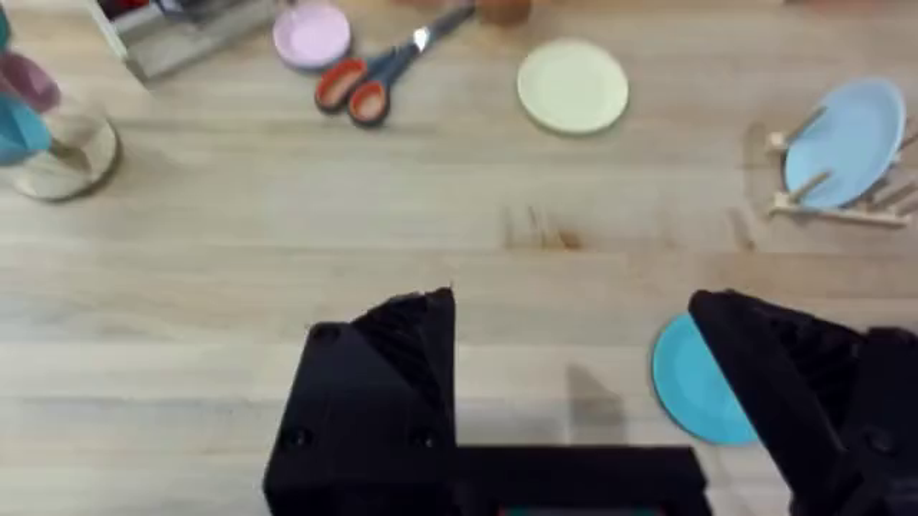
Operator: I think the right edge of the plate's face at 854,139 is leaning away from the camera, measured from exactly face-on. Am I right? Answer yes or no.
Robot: No.
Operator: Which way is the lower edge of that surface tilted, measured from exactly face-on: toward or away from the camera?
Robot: Toward.
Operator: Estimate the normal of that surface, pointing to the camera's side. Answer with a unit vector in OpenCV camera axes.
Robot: [-0.97, -0.22, -0.14]
